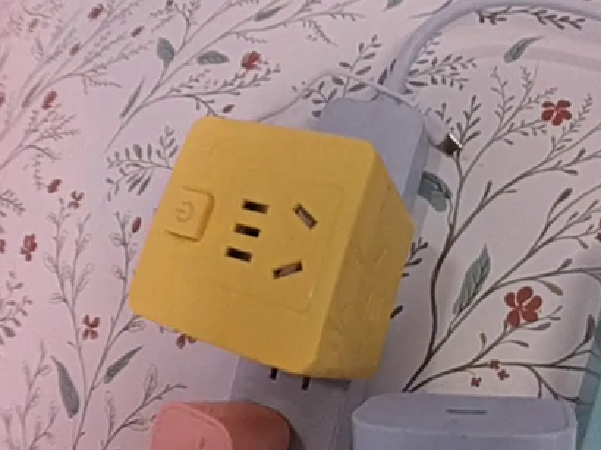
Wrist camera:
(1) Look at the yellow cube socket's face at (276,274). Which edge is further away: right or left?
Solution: Left
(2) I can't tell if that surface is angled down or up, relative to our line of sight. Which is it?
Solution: Up
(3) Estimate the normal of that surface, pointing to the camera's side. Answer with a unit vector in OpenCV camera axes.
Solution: (-0.35, -0.31, -0.88)
